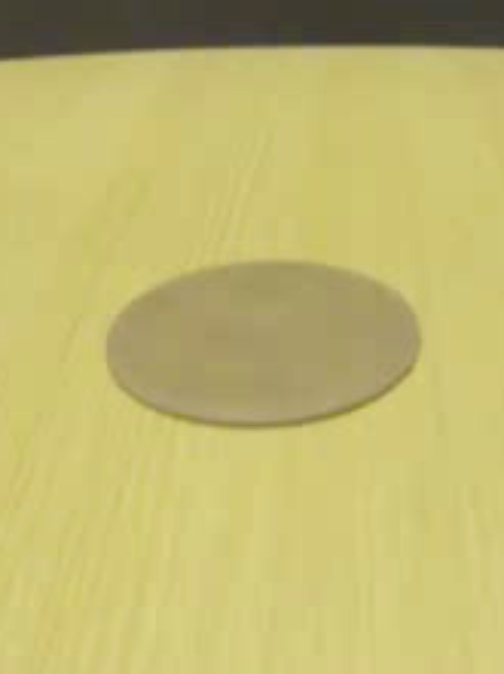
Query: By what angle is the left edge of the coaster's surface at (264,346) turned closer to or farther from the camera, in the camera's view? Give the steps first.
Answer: Normal (right, down, forward): [-0.05, -0.84, -0.54]
Result: 5 degrees farther
